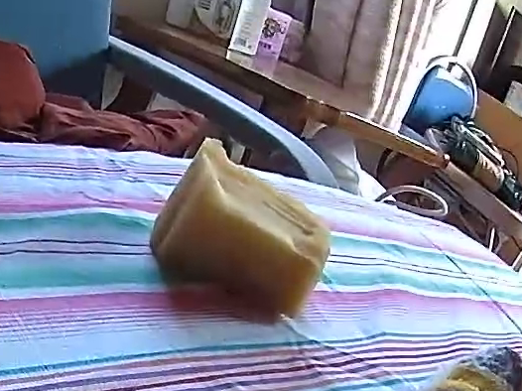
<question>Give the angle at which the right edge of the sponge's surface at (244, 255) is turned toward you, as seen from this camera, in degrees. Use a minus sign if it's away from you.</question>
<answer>12</answer>
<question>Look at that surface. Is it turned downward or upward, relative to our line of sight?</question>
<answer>Downward.</answer>
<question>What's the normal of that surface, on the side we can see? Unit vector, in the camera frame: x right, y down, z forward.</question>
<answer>[-0.15, 0.41, -0.90]</answer>
